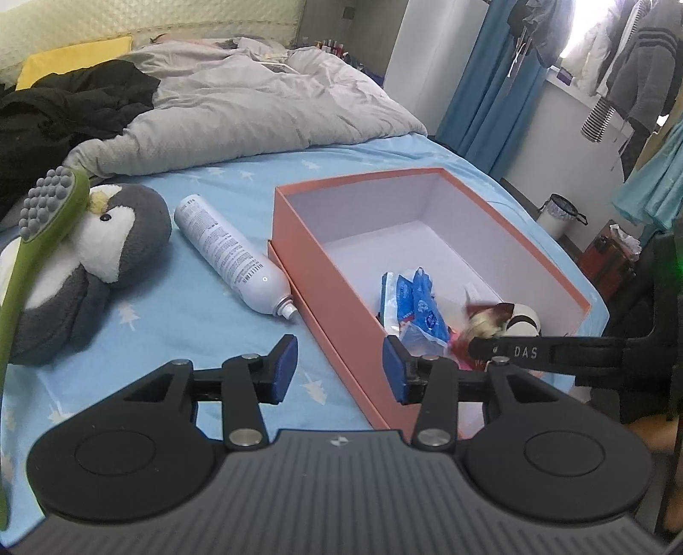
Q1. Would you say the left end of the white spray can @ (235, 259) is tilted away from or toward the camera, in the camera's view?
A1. Away.

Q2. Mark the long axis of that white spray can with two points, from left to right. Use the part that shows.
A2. (179, 203) and (294, 313)

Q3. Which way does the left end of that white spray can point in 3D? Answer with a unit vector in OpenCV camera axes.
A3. (-0.76, -0.60, 0.25)

